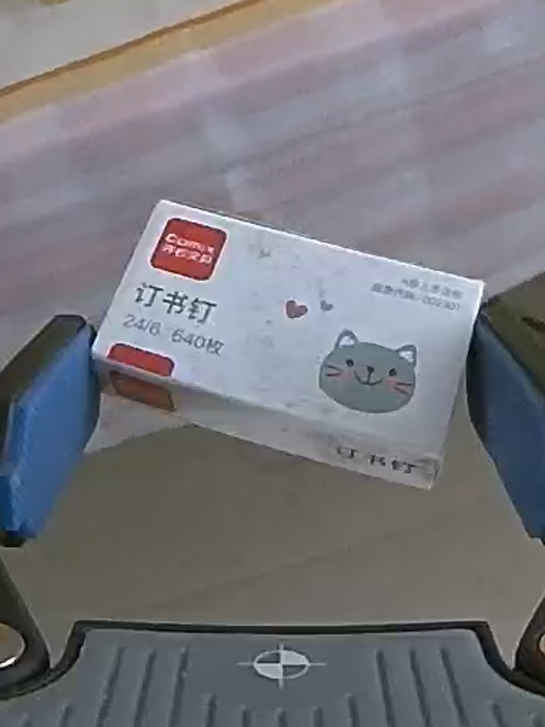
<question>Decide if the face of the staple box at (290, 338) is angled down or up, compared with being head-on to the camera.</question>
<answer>Up</answer>
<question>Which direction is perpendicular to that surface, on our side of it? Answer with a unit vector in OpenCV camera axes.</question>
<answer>x=-0.06, y=-0.41, z=-0.91</answer>
